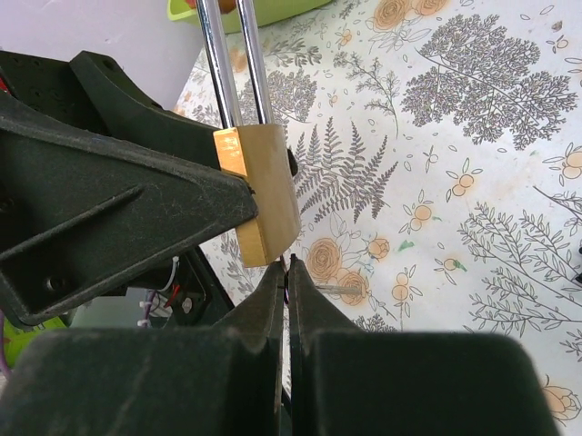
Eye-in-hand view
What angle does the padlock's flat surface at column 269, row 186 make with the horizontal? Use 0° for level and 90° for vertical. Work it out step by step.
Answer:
Normal (right, down, forward): (0.89, -0.07, -0.46)
Up: (-0.70, -0.21, -0.68)
Result: 72°.
